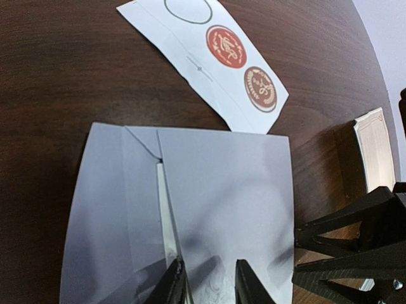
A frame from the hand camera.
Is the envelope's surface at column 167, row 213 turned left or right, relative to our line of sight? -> Right.
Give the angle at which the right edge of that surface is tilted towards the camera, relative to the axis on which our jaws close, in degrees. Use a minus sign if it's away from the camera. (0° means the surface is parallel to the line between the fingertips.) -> -33
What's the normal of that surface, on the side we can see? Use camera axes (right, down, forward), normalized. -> (0.51, -0.12, -0.85)
